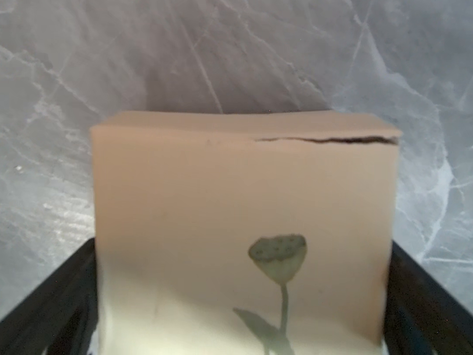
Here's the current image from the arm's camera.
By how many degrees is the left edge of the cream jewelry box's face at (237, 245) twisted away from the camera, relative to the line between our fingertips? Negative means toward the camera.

1

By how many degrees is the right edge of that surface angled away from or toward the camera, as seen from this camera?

toward by 2 degrees

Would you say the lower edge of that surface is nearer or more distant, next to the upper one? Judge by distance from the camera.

more distant

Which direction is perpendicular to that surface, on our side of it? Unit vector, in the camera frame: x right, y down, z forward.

x=-0.04, y=0.34, z=-0.94

